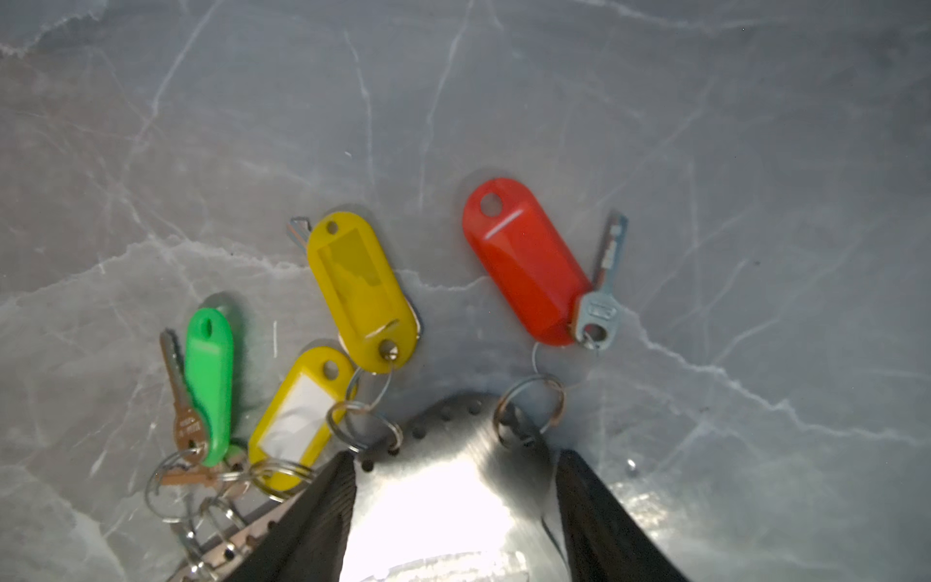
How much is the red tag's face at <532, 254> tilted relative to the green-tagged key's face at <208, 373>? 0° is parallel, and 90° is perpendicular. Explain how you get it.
Normal (right, down, forward): (0.04, 0.08, -1.00)
Other normal: (-0.24, 0.03, -0.97)
Result: 17°
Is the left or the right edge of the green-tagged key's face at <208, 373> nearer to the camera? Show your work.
Normal (right, down, forward): (-0.24, 0.03, -0.97)
Result: right
